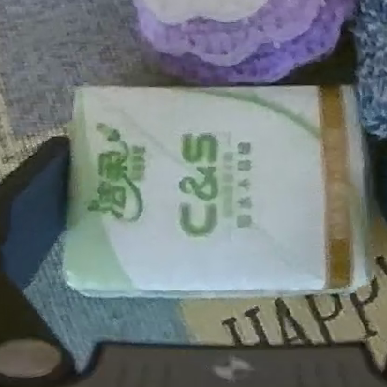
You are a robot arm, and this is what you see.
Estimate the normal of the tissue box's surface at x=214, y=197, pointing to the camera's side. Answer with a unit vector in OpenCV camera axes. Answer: [-0.04, -0.15, -0.99]
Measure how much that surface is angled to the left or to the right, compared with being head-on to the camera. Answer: left by 1 deg
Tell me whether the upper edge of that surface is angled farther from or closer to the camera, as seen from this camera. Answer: farther
